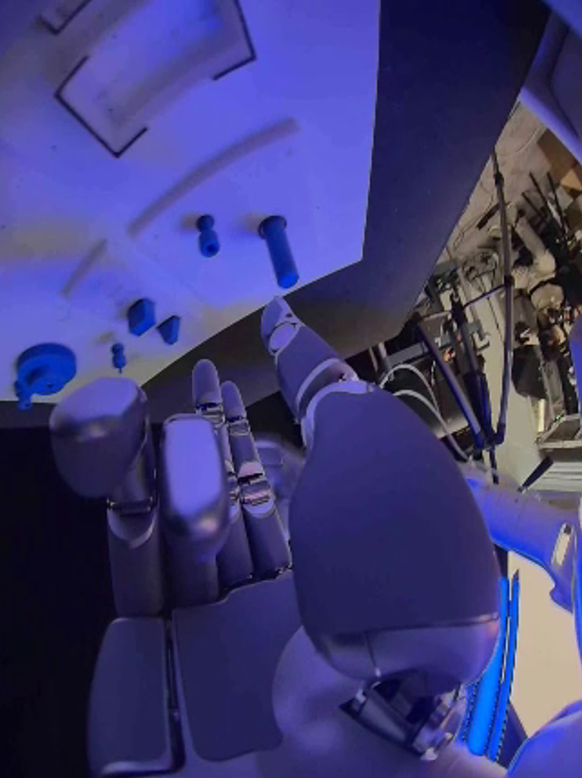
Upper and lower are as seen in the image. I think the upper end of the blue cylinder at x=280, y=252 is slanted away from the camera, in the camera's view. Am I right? yes
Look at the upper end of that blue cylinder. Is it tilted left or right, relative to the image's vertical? left
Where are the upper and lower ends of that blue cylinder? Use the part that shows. x=270, y=217 and x=290, y=287
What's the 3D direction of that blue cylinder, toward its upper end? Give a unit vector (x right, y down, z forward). [-0.30, -0.94, 0.13]
